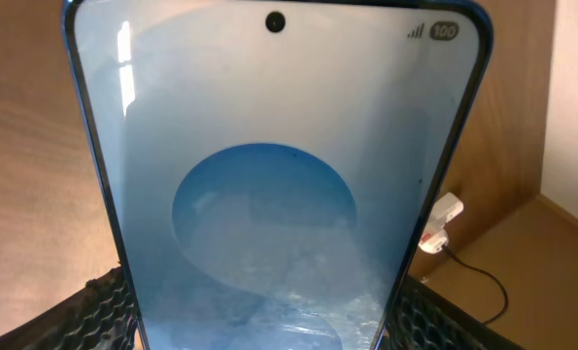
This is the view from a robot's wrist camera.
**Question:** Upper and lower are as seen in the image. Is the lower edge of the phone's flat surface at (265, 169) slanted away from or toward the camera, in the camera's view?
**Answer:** Away.

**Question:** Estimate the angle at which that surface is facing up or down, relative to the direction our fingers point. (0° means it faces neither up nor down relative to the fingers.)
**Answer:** Down by 1°.

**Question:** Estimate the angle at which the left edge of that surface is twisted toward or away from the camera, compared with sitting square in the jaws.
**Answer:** 0°.

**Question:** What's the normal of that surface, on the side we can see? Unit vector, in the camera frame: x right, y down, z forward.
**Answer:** (0.05, 0.46, -0.89)

